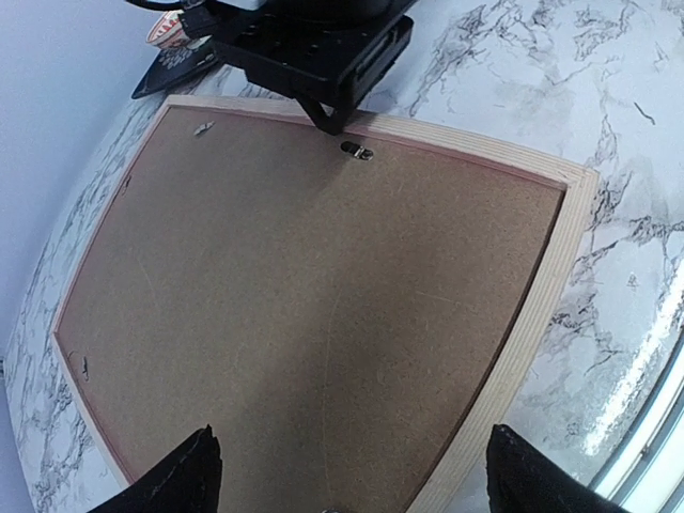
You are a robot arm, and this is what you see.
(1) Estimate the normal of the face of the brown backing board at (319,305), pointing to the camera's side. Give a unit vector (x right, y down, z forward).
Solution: (-0.42, -0.32, -0.85)
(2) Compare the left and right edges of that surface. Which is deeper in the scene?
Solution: the left edge
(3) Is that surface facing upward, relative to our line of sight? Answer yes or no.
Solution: yes
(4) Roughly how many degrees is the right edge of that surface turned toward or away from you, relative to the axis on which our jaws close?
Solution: 23° toward me
